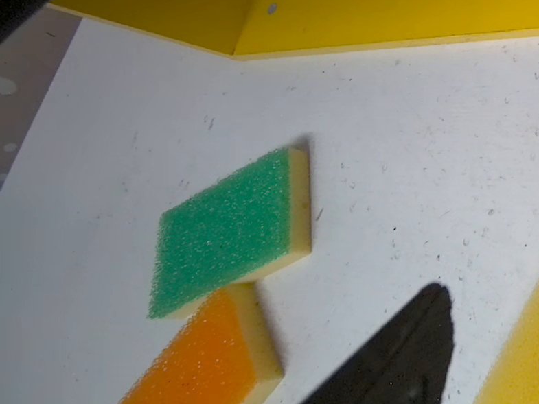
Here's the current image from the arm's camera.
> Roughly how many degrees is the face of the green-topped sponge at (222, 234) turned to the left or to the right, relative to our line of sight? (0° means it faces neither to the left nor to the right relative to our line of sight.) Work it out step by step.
Normal (right, down, forward): (-0.82, -0.12, -0.56)
Result: 58 deg left.
